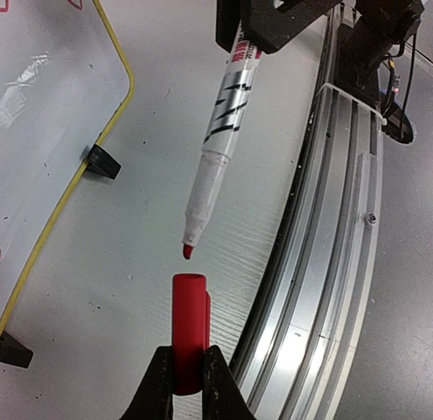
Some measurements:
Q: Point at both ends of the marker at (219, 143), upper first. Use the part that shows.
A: (251, 27) and (185, 258)
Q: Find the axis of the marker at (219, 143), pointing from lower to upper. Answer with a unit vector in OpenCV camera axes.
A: (0.28, -0.96, 0.02)
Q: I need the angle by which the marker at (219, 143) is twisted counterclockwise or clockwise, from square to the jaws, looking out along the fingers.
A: 18° CW.
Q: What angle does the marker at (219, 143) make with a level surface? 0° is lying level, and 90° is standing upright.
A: 25°.
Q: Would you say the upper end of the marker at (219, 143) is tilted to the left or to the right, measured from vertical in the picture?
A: Right.
